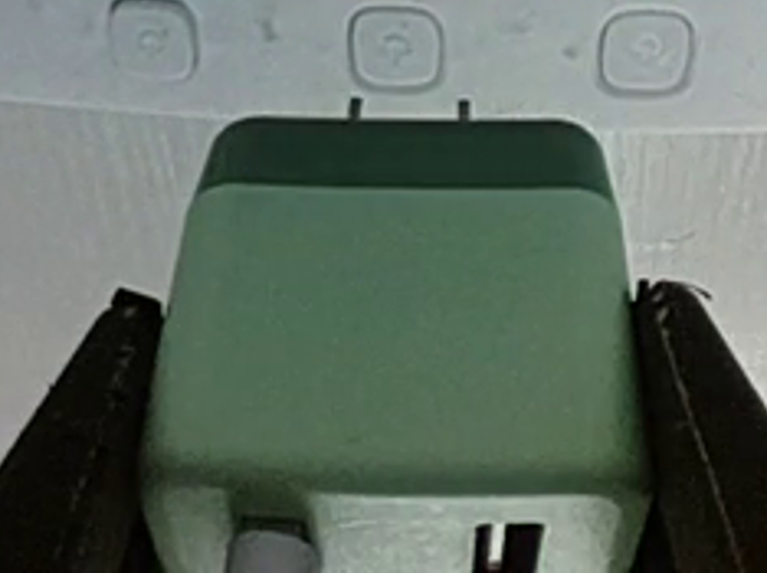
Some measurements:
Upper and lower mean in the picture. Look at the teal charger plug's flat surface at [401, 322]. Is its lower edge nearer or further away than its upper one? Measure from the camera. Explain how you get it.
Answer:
Normal (right, down, forward): [0.02, -0.61, -0.79]
Result: nearer
